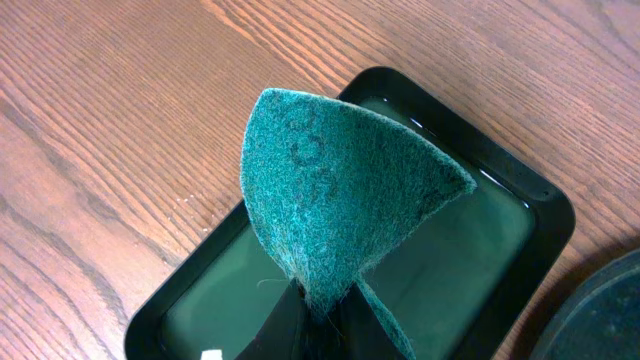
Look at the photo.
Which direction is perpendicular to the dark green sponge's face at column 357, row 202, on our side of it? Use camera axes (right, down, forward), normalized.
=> x=0.13, y=-0.21, z=-0.97
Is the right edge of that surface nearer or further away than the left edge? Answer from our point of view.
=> Further away
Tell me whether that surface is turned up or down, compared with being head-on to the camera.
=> Up
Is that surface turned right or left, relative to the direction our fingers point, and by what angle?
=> 10 deg right
